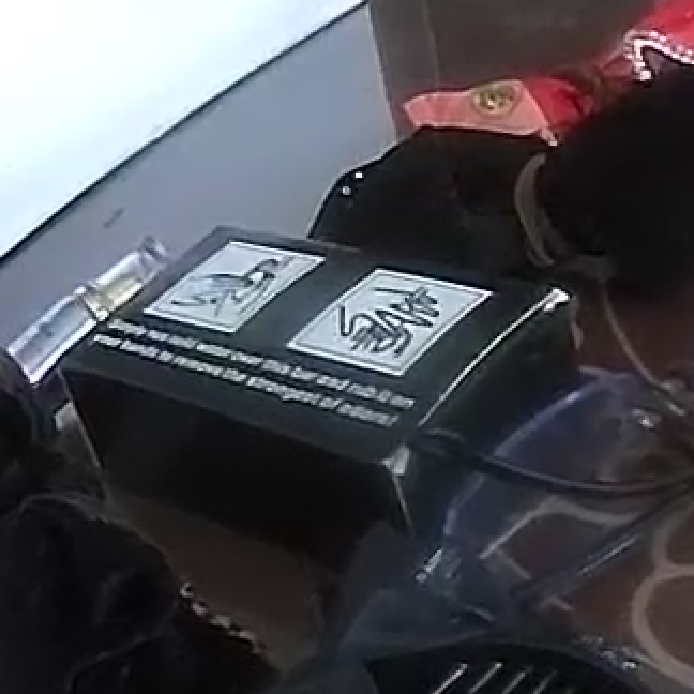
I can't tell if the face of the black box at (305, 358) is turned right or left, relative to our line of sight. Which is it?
left
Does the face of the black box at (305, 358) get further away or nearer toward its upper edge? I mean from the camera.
further away
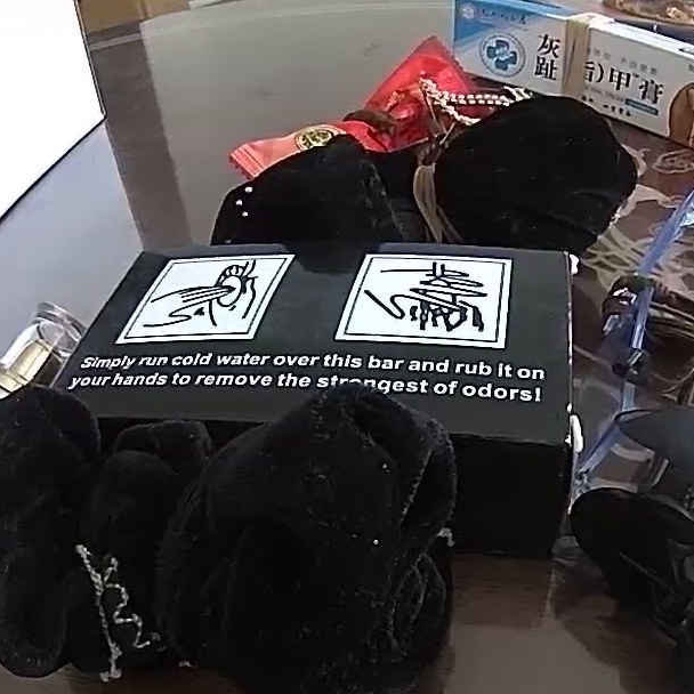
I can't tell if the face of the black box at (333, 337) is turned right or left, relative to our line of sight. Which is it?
left
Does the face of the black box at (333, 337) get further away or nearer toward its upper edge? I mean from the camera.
further away
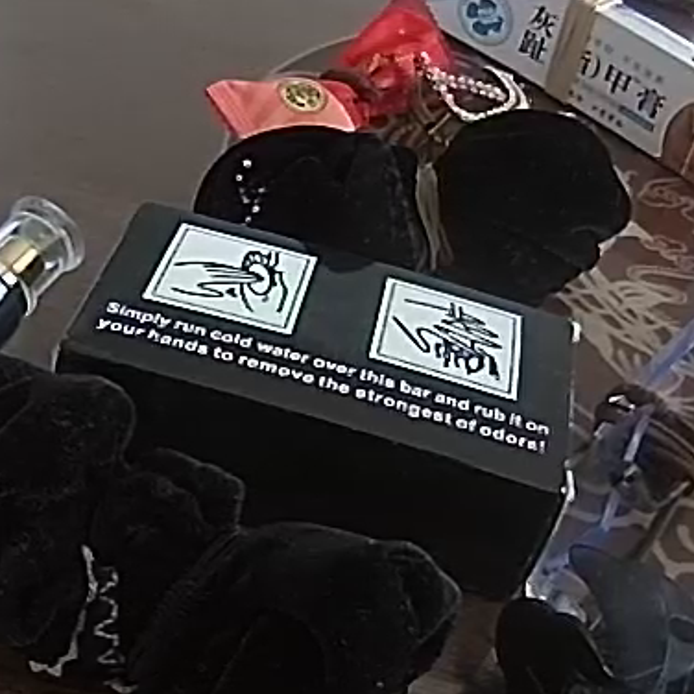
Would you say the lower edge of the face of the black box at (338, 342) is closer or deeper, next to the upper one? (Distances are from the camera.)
closer
